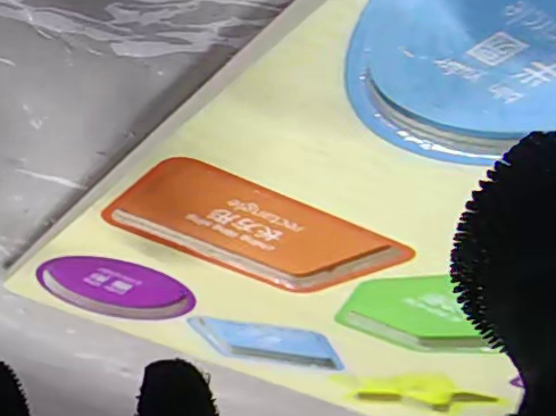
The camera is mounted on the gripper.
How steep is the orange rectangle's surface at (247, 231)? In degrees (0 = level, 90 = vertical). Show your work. Normal (right, down, forward): (-0.07, 0.87, -0.50)
Up: (-0.07, 0.87, -0.50)
Result: 0°.
